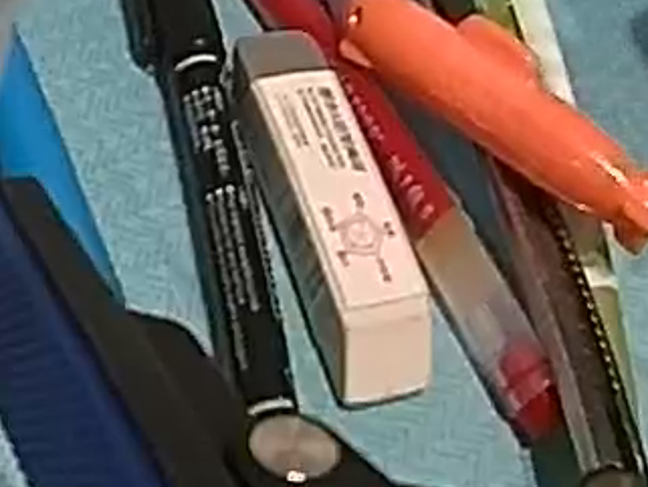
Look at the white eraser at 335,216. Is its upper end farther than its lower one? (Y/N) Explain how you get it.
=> Ends: upper 266,31; lower 394,403
Axis, lower to upper (right, down, forward): x=-0.32, y=-0.84, z=0.45
Result: Y
